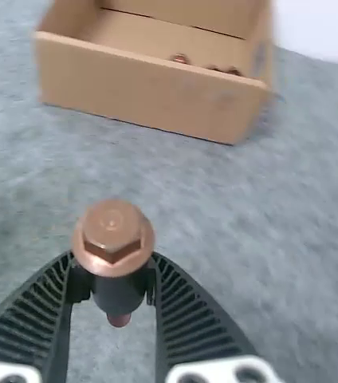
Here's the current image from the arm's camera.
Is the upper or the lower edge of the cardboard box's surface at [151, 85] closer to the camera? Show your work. Normal (right, down, forward): x=-0.17, y=0.80, z=-0.58
Result: the upper edge
